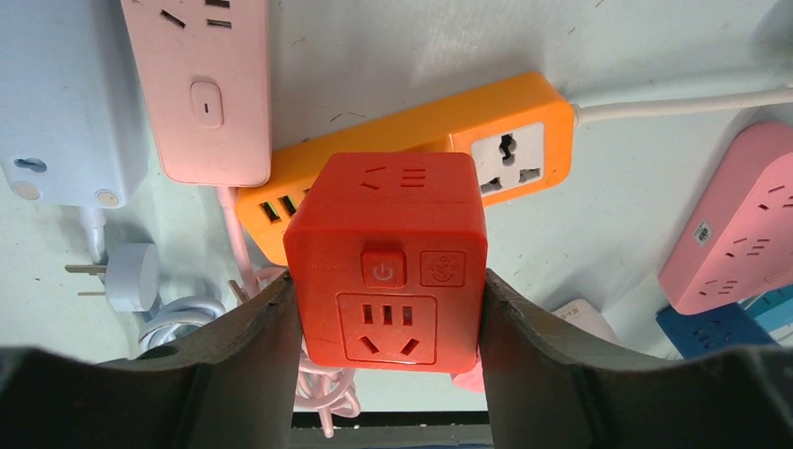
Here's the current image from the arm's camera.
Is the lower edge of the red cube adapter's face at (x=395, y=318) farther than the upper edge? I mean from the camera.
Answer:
Yes.
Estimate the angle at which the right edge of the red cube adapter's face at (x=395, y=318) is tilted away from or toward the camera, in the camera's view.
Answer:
7° toward.
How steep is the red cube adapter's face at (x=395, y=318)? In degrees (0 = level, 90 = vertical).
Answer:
18°.
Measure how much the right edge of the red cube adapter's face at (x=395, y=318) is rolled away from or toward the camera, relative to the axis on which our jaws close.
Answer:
5° toward.
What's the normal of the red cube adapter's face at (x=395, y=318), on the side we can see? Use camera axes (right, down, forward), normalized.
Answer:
(-0.09, 0.50, -0.86)
